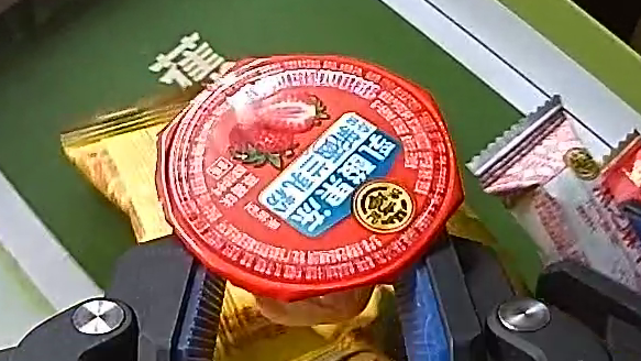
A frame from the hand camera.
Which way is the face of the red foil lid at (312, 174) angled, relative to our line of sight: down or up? up
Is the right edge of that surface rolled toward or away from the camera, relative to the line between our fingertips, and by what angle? 0 degrees
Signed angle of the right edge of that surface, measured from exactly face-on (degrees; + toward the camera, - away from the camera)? -2
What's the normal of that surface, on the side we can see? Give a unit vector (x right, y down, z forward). [0.04, -0.54, -0.84]
